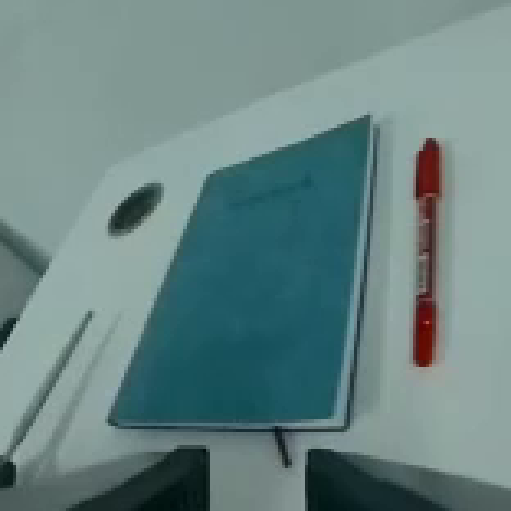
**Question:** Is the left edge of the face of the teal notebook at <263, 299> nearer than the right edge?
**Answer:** No

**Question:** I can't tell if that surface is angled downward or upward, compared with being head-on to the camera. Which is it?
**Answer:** Upward

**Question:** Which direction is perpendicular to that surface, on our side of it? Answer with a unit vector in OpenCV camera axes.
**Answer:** x=-0.55, y=-0.60, z=-0.58

